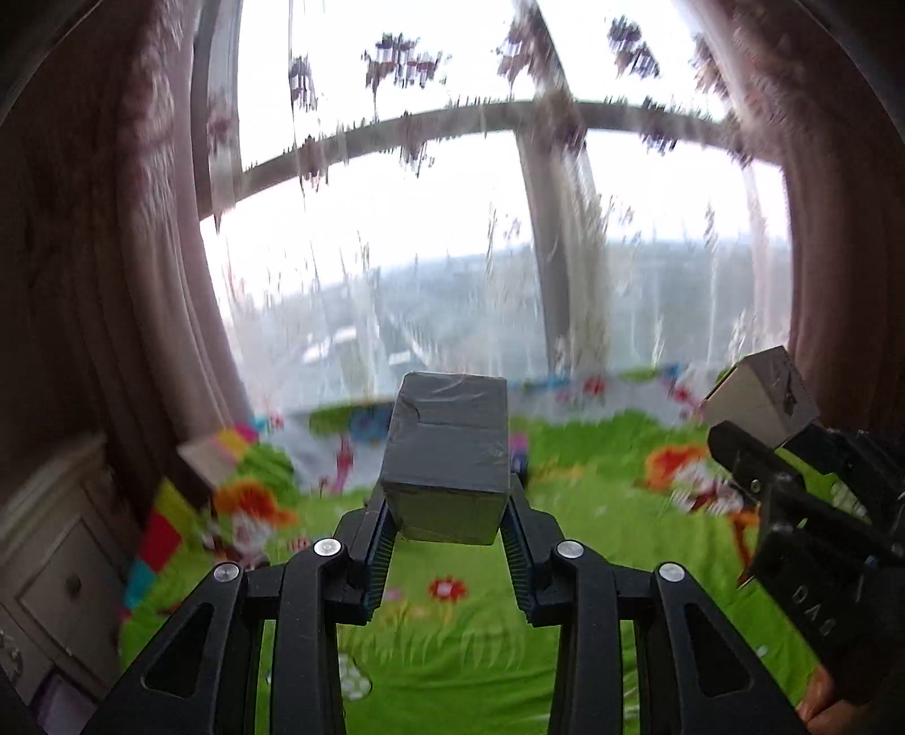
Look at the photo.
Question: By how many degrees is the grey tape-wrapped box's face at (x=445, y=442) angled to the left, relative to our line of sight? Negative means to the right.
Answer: 1

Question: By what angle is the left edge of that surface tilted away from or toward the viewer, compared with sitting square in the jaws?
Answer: away by 1 degree

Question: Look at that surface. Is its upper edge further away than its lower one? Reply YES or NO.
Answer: YES

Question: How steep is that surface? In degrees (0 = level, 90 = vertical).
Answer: 31 degrees

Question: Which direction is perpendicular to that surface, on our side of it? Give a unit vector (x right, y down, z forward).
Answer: [0.00, -0.68, -0.73]

